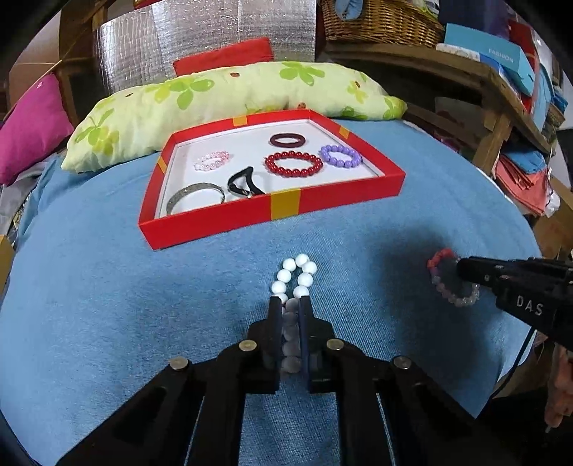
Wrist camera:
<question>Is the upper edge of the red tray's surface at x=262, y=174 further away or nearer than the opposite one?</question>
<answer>Further away.</answer>
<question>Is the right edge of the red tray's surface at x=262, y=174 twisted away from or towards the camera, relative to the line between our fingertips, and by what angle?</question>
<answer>Towards the camera by 3°.</answer>
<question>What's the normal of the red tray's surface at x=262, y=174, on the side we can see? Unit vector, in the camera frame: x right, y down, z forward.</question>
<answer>(-0.04, -0.72, -0.69)</answer>
